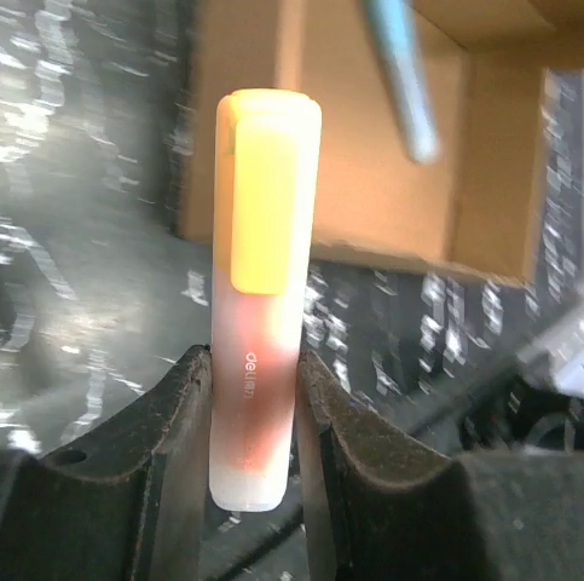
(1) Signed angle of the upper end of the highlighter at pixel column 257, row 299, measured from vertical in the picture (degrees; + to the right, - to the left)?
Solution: 3
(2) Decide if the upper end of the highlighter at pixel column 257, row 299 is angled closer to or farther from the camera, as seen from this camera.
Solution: closer
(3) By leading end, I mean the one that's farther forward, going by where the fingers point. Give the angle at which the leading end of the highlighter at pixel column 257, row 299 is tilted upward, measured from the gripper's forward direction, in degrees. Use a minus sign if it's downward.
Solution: 60
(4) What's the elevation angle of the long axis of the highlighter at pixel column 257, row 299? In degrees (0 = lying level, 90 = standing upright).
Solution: 12 deg
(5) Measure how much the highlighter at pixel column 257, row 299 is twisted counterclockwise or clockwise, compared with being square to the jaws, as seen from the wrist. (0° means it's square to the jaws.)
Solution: 3 deg CW
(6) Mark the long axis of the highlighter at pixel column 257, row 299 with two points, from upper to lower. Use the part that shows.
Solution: column 269, row 89 and column 245, row 511
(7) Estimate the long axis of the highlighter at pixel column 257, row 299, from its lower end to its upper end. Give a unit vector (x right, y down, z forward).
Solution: (0.08, -0.94, -0.34)
